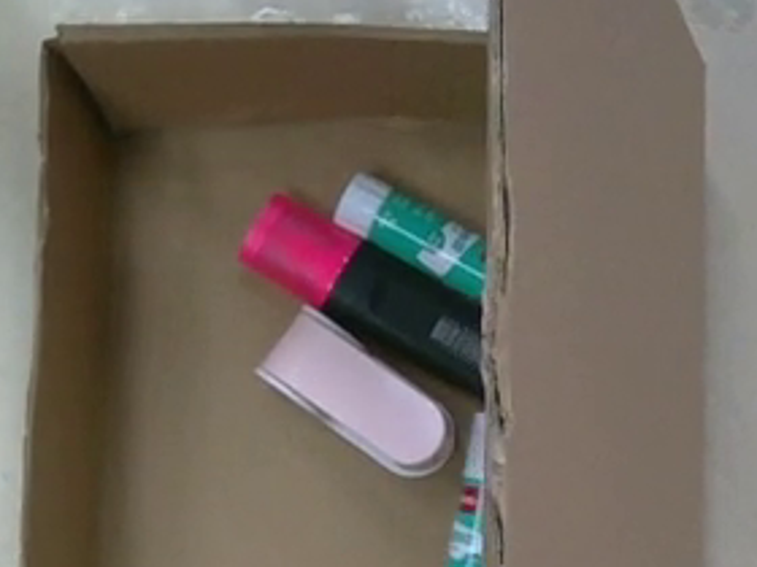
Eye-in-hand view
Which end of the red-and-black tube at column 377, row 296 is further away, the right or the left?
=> The left end
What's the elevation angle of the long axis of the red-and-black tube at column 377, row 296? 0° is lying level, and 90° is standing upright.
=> 4 degrees
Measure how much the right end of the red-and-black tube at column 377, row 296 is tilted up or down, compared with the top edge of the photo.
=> 31 degrees down
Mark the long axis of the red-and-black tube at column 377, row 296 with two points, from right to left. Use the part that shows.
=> column 495, row 369 and column 254, row 221
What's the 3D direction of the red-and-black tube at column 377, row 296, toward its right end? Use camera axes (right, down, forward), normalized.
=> (0.84, 0.51, -0.18)
